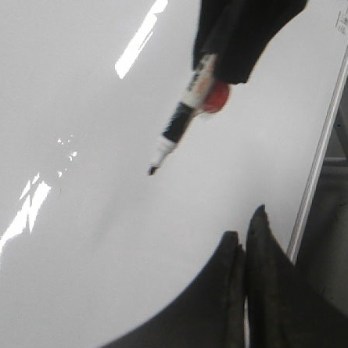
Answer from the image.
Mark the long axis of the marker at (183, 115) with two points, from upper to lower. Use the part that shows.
(215, 55) and (151, 175)
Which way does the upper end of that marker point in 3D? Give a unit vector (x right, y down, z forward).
[0.45, -0.83, -0.33]
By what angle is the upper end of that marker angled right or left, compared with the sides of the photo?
Right by 28°.
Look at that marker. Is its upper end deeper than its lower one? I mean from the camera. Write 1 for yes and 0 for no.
0
